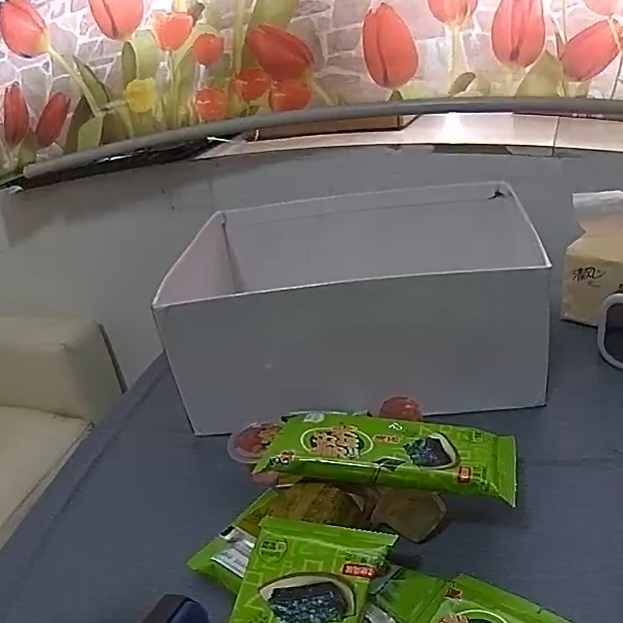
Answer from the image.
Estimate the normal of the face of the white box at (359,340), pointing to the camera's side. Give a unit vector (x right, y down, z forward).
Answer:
(-0.11, 0.47, -0.88)
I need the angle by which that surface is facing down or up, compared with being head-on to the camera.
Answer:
31 degrees down
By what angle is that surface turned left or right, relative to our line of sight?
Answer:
3 degrees left
